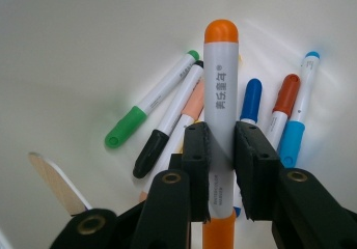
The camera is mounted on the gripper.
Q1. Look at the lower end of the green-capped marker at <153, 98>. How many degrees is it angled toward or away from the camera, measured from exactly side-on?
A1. 14° toward

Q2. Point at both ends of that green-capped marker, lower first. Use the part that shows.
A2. <107, 146> and <197, 53>

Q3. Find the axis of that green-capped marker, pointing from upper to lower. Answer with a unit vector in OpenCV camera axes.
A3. (-0.64, 0.73, -0.22)

